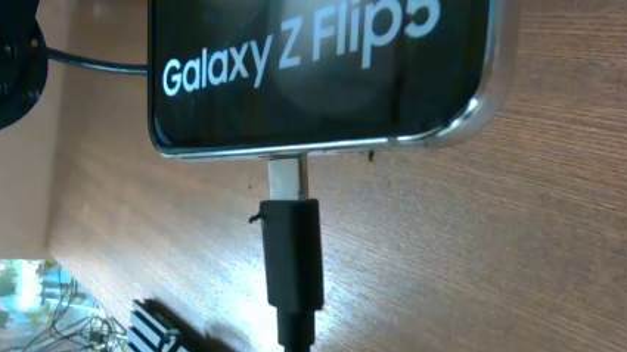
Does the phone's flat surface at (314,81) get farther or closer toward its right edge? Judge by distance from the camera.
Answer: closer
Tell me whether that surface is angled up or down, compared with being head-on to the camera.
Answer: up
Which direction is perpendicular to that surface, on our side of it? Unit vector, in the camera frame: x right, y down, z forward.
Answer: (-0.65, -0.08, -0.76)
